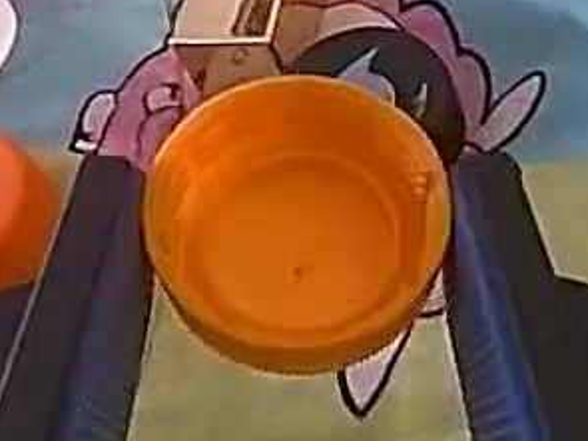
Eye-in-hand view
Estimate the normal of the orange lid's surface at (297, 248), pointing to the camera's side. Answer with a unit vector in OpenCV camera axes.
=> (-0.10, -0.39, -0.92)
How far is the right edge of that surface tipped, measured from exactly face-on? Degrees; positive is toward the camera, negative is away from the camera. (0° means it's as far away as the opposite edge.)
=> 6
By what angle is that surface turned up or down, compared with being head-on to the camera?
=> Up by 22 deg
